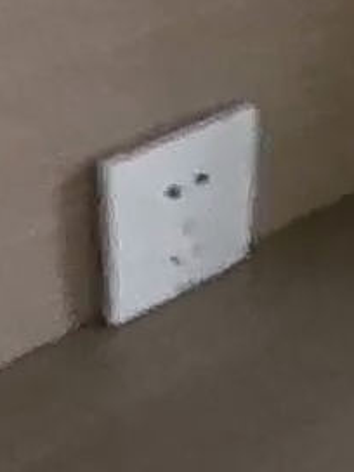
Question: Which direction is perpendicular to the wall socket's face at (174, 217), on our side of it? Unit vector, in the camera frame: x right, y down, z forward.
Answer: (0.65, 0.41, -0.64)

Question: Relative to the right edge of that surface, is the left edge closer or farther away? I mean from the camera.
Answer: closer

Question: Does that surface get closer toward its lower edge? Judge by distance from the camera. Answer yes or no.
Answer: no

